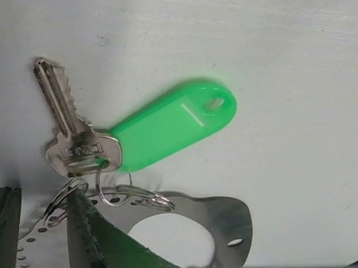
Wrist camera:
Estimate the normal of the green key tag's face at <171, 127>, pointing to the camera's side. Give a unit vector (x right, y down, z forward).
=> [0.24, 0.77, -0.59]
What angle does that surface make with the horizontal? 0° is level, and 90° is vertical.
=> 2°
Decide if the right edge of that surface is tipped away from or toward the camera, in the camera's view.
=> Away from the camera
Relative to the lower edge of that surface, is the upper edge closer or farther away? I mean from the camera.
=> Closer
